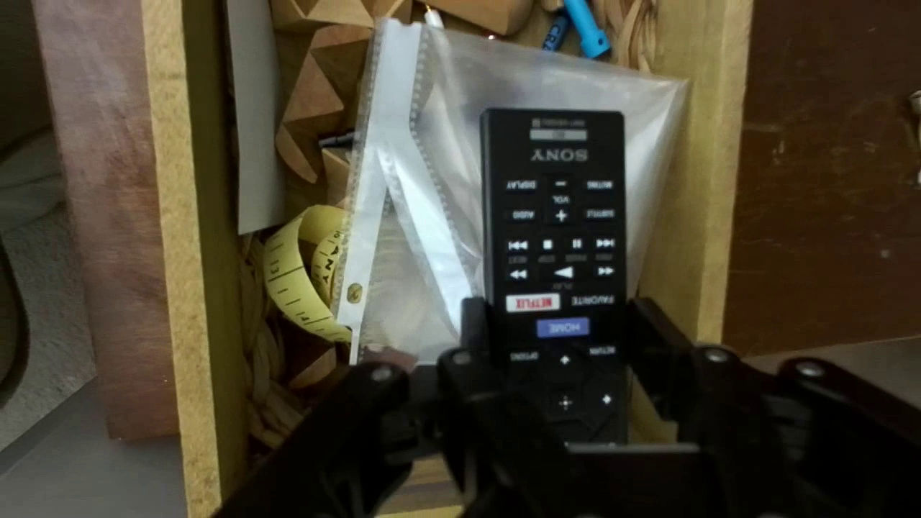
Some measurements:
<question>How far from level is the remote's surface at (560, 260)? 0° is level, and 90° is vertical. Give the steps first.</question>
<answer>Normal (right, down, forward): [0.18, 0.00, -0.98]
Up: [0.20, 0.17, -0.96]
Result: 10 degrees</answer>
